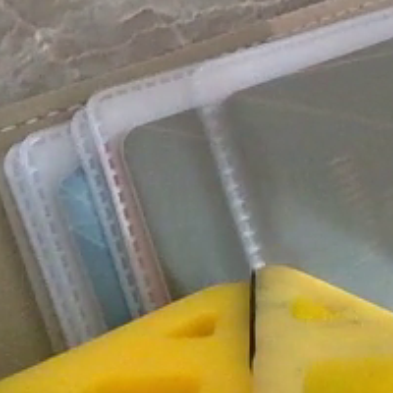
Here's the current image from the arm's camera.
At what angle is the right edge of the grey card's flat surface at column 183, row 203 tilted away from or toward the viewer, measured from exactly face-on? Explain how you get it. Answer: Normal (right, down, forward): [0.38, -0.05, -0.92]
Result: 22° away from the viewer
